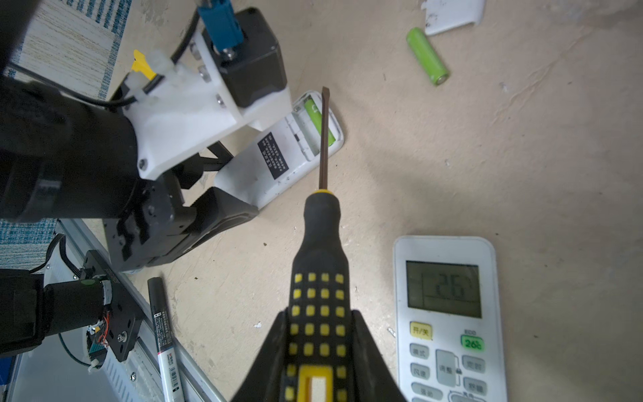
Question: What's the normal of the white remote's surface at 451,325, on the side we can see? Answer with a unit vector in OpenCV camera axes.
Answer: (-0.49, -0.14, -0.86)

